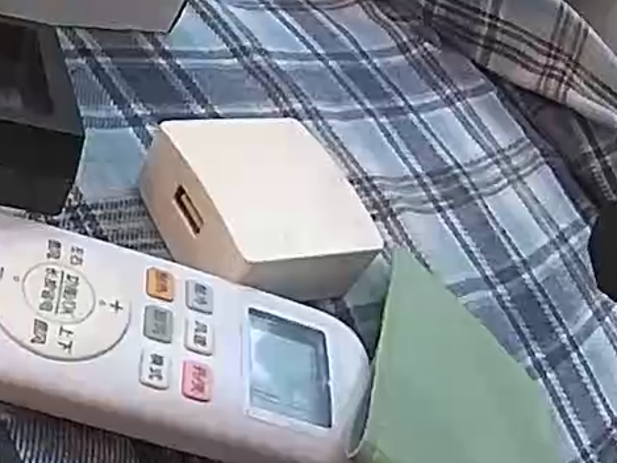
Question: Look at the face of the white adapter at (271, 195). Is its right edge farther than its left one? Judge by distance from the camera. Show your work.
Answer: Normal (right, down, forward): x=0.49, y=-0.64, z=-0.59
Result: yes

